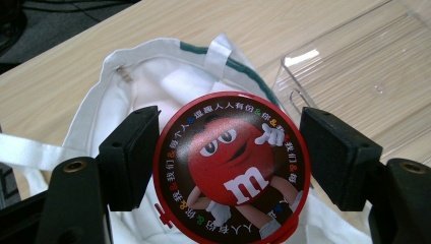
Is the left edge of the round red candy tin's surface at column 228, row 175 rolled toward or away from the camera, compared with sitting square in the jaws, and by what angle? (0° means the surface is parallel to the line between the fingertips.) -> Away from the camera by 2 degrees
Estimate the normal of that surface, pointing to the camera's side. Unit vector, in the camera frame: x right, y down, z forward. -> (-0.03, -0.28, -0.96)
